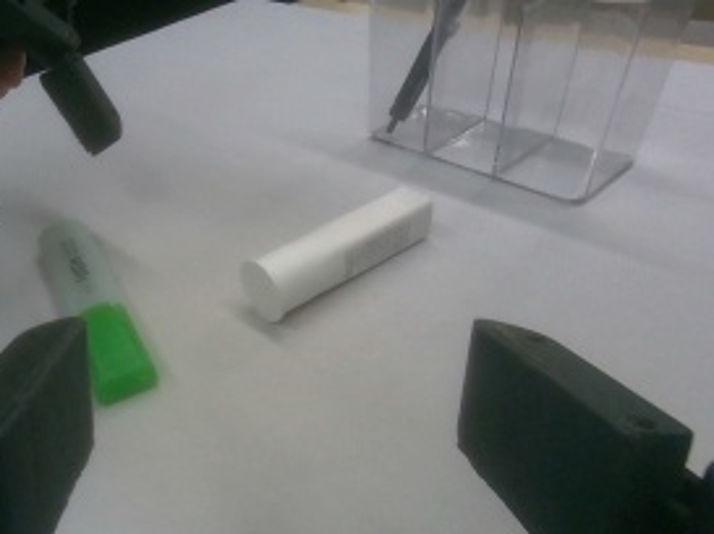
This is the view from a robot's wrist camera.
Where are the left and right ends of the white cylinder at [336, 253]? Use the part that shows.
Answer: [247, 300] and [431, 203]
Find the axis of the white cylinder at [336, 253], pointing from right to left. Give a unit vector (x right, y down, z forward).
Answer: [-0.69, 0.39, -0.61]
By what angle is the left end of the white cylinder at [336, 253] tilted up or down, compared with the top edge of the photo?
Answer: 28 degrees down.
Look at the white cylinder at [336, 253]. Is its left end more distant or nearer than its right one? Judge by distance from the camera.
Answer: Nearer.
